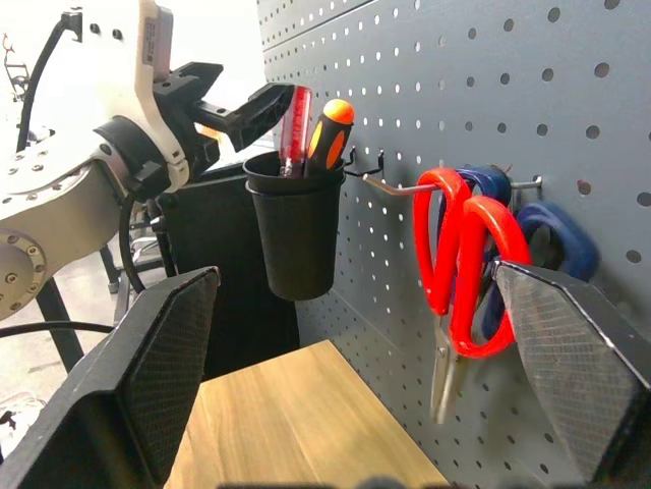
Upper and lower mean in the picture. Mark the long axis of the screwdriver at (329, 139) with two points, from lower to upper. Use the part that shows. (316, 176) and (343, 100)
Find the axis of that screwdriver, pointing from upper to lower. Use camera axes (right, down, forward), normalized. [-0.31, 0.72, 0.63]
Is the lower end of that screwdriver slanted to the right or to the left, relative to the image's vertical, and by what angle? to the left by 20°
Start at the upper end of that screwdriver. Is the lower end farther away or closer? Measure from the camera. farther away
